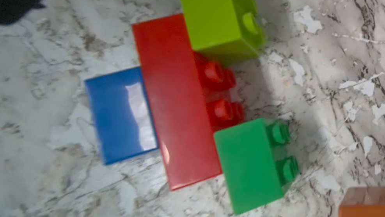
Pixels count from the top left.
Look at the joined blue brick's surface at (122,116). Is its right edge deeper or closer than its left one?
closer
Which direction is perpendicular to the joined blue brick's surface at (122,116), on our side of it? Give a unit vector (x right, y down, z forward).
x=-0.42, y=-0.08, z=-0.91
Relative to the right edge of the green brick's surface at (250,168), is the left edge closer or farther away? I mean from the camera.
farther away
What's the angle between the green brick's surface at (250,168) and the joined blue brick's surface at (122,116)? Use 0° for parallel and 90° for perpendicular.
2°
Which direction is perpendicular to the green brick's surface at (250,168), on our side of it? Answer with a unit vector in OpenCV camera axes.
x=-0.41, y=-0.05, z=-0.91
